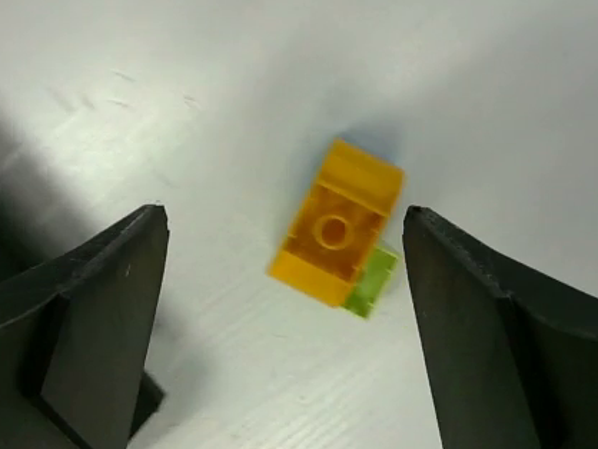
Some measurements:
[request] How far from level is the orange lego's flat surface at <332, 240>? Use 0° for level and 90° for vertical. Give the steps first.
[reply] Normal (right, down, forward): (-0.09, 0.22, -0.97)
Up: (-0.05, 0.22, -0.97)
Result: 2°
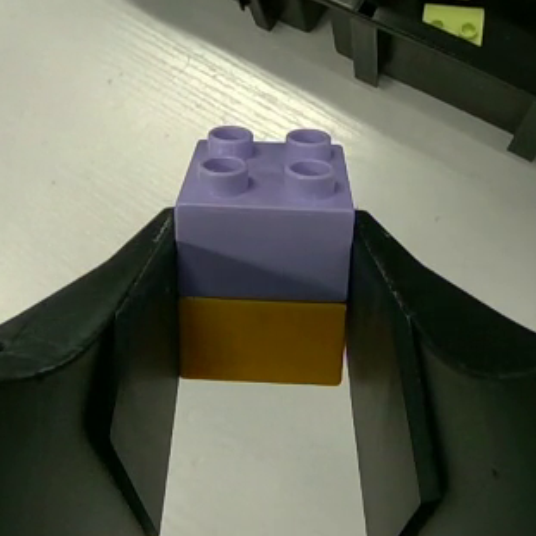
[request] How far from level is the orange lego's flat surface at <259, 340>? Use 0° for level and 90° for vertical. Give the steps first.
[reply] Normal (right, down, forward): (0.04, 0.53, -0.85)
Up: (-0.17, -0.14, -0.98)
Result: 42°
